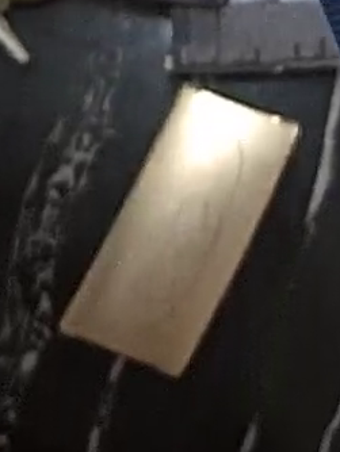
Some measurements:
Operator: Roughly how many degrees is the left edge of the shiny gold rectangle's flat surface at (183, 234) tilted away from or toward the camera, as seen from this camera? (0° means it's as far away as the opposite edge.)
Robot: 3° away
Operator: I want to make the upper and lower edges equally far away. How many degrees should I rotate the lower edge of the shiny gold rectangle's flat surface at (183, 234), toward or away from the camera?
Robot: turn it 3° toward the camera
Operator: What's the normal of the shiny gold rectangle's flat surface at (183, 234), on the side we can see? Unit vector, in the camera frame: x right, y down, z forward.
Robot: [-0.07, 0.05, -1.00]
